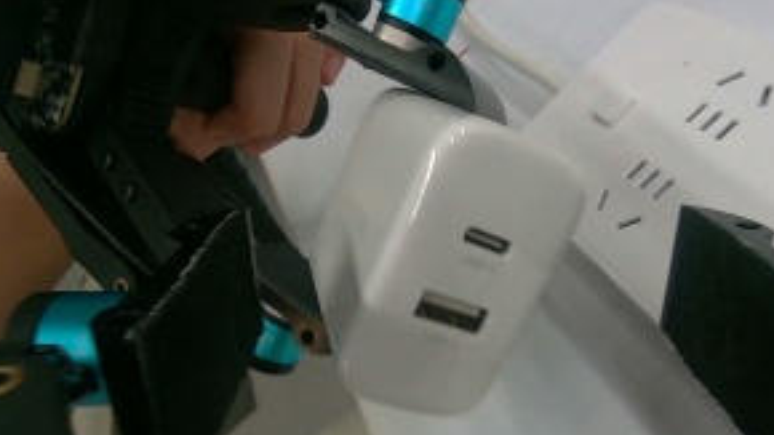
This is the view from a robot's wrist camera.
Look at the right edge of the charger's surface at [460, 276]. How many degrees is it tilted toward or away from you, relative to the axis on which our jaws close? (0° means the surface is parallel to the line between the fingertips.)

Away by 6°.

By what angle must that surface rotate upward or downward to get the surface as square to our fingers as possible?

Turn it up by 3°.

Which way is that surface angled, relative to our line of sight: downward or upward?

Down.

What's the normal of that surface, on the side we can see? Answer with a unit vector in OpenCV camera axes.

(0.07, 0.26, -0.96)

